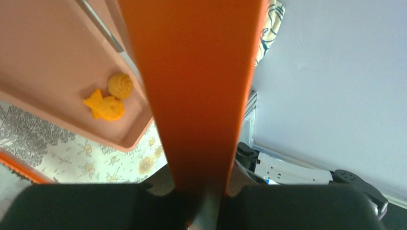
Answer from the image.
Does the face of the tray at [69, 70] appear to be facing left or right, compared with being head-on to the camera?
right
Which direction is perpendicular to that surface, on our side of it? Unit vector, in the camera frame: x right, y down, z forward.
x=0.82, y=0.26, z=-0.52
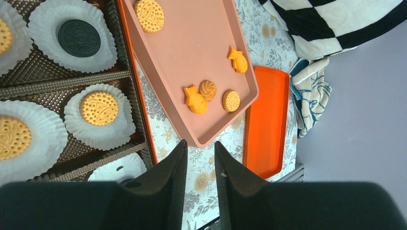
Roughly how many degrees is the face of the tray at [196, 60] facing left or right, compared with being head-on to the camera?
right by 40°
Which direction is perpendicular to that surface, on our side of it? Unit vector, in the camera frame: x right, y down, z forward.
x=0.67, y=0.09, z=-0.74
